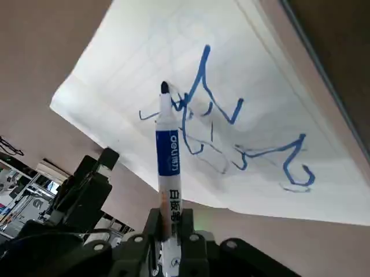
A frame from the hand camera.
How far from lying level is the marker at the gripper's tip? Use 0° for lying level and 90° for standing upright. 44 deg
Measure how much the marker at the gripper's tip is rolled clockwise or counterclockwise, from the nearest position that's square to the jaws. 2 deg counterclockwise
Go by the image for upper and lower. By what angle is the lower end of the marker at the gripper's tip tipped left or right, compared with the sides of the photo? 3 deg right
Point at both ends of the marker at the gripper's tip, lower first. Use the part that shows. (173, 276) and (164, 81)
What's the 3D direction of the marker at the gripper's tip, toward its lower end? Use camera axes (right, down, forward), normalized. x=0.04, y=1.00, z=0.07
